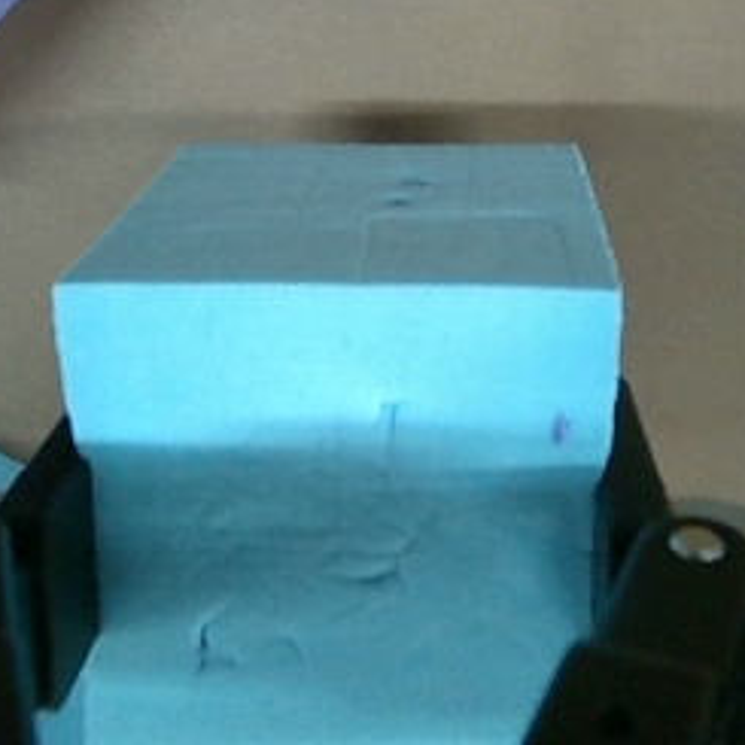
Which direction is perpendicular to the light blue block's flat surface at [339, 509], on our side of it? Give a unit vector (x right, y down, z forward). [-0.08, 0.42, -0.90]
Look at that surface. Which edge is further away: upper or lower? The lower edge
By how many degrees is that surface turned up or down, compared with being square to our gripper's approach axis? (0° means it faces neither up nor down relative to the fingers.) Down by 4°
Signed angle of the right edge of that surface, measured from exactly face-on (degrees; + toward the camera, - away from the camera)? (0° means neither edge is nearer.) 7
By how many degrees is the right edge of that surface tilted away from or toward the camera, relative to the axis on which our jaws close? Toward the camera by 2°
